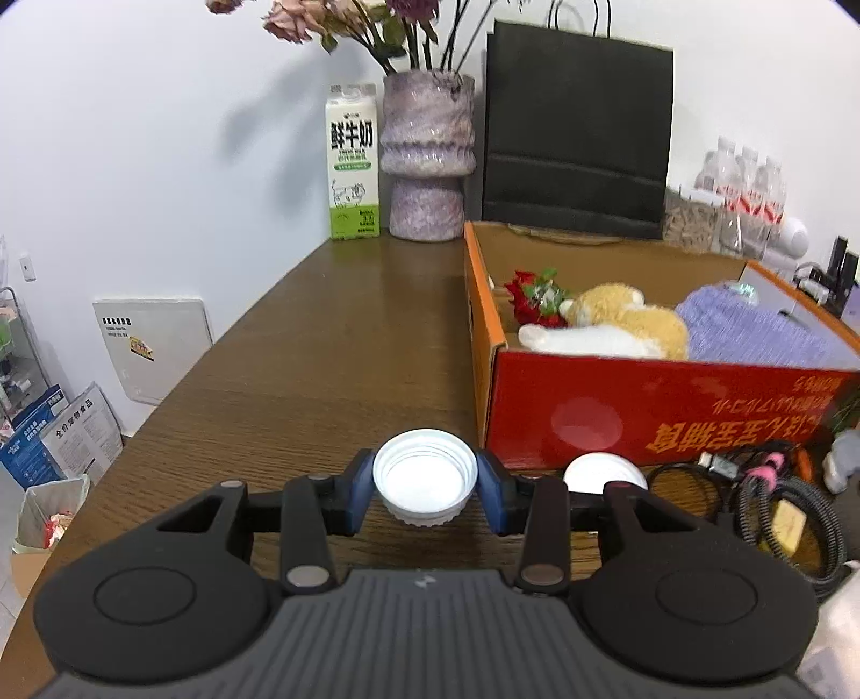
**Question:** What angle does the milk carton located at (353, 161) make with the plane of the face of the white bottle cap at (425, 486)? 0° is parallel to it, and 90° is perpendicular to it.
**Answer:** 76°.

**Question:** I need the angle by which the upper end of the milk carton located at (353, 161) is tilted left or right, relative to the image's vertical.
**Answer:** Left by 2°.

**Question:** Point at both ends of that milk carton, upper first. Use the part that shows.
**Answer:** (350, 84) and (357, 238)

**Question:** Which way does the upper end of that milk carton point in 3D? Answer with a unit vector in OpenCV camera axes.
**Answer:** [0.00, -0.87, -0.49]

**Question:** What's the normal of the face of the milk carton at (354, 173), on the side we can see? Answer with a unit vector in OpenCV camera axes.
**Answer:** [0.14, 0.49, -0.86]

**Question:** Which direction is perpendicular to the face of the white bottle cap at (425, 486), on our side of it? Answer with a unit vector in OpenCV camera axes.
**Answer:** [0.02, -0.73, -0.68]

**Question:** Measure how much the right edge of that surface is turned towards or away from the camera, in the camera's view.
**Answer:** Away from the camera by 1°.

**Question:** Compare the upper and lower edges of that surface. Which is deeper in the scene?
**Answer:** The upper edge.

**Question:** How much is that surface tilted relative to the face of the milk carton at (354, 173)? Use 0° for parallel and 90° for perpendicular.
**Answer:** 77°.

